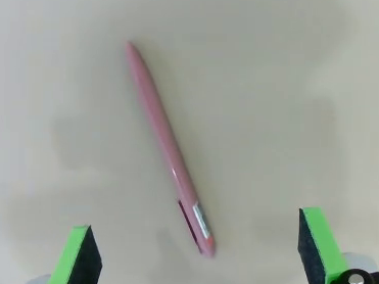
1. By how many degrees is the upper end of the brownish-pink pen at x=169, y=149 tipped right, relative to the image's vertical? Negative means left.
-21
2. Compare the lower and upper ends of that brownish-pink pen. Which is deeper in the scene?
Lower
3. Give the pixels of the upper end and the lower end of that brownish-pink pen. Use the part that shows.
x=130, y=41 and x=210, y=256
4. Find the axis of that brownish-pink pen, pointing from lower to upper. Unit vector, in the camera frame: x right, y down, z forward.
(-0.30, -0.87, -0.40)
